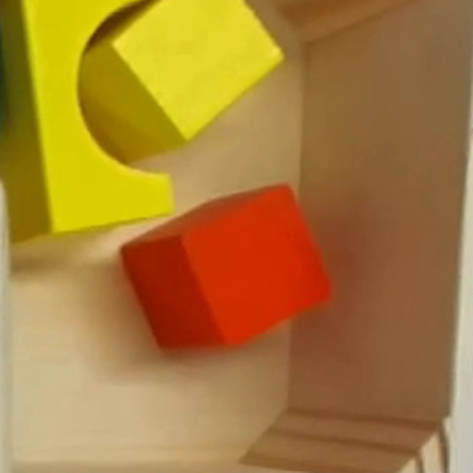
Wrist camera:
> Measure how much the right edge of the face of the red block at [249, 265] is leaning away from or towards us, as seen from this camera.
Away by 32 degrees.
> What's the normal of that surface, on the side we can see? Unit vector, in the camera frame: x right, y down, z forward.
(0.52, -0.09, -0.85)
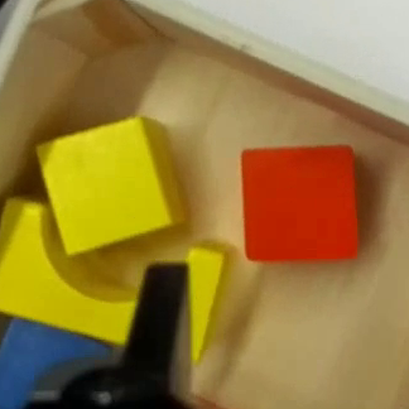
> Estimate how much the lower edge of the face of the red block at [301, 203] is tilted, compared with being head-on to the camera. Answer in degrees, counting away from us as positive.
2
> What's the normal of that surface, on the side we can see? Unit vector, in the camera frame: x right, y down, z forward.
(-0.11, 0.04, -0.99)
